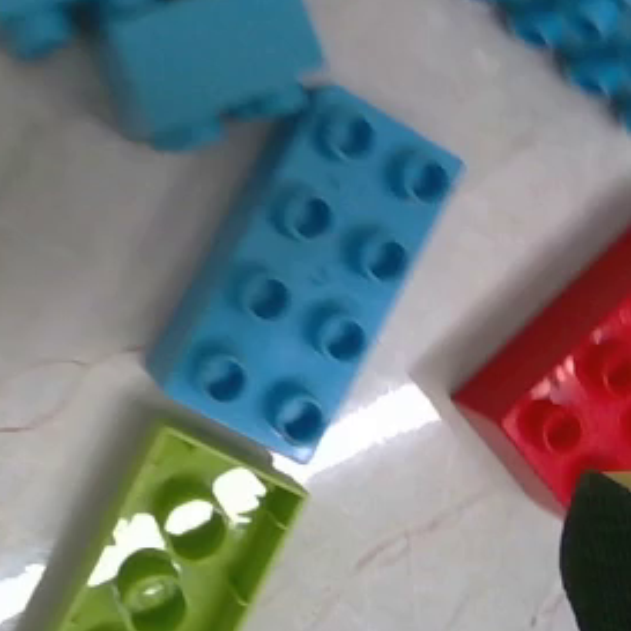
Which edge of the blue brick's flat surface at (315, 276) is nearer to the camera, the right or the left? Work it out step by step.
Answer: Normal (right, down, forward): x=0.33, y=0.16, z=-0.93
Result: left
